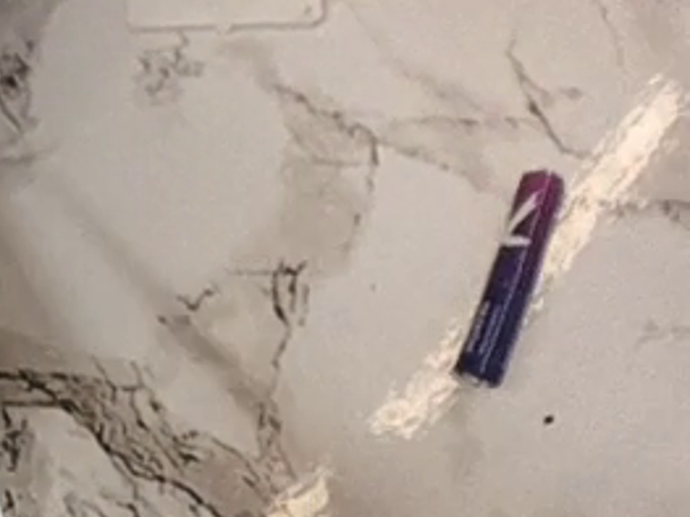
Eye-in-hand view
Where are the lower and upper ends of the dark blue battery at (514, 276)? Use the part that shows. (476, 380) and (545, 170)
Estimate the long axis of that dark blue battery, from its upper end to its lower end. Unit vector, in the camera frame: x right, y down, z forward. (-0.36, 0.91, -0.21)
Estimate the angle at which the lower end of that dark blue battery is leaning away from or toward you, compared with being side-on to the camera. 15 deg toward me
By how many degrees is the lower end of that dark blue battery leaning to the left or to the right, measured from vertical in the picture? 18 deg to the left
